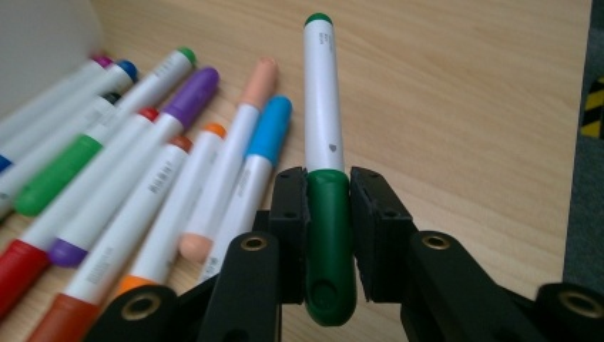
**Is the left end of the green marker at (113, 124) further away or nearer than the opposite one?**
Nearer.

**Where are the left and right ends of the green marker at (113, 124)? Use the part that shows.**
(15, 209) and (193, 53)

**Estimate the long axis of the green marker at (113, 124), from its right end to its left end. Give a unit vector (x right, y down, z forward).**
[-0.44, 0.74, -0.51]

